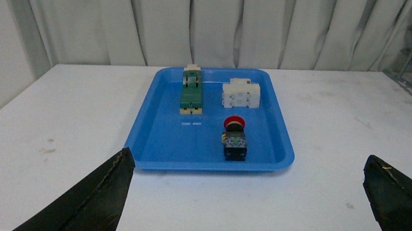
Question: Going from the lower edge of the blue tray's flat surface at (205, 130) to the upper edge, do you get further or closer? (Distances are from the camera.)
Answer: Further

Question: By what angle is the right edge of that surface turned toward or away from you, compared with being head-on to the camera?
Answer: Toward me by 1 degree

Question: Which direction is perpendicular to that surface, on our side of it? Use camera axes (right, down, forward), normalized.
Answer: (-0.01, -0.81, -0.59)

